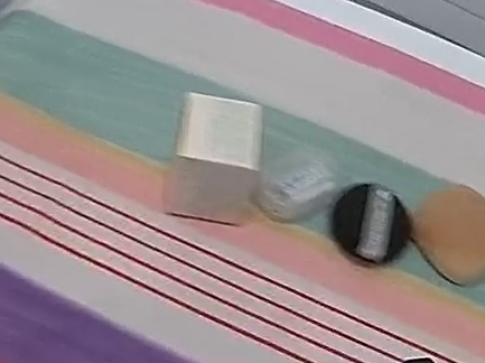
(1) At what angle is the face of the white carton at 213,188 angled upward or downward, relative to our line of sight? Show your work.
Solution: Normal (right, down, forward): x=-0.06, y=0.75, z=-0.66
Result: 49° down
